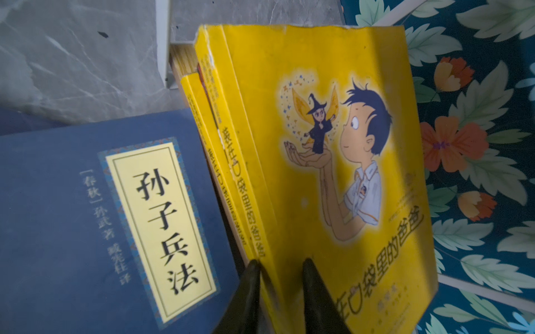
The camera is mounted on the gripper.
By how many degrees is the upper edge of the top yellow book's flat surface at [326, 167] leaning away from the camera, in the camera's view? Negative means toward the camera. -1
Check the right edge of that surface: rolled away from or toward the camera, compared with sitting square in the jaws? Away.
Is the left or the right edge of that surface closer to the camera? Left.
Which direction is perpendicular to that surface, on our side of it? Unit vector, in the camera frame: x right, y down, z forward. [0.45, 0.02, -0.89]
